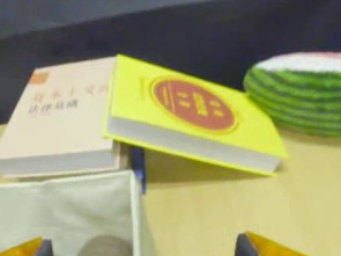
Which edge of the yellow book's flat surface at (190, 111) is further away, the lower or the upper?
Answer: the upper edge
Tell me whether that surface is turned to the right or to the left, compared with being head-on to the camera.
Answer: to the right
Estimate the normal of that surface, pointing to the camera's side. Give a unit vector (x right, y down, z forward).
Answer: (0.40, -0.73, -0.56)
